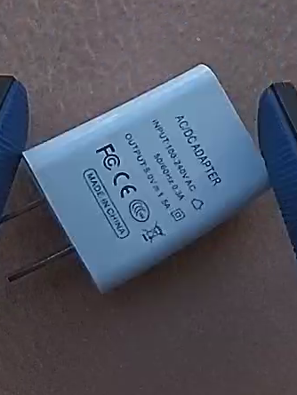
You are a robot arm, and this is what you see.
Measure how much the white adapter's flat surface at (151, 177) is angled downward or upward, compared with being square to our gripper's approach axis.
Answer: 43° up
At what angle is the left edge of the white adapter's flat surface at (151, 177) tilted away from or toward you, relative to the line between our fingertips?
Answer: 12° toward
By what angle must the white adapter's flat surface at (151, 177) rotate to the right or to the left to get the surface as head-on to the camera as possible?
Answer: Turn it 13° left
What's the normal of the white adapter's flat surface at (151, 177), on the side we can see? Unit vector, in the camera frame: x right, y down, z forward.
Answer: (0.22, -0.02, -0.97)
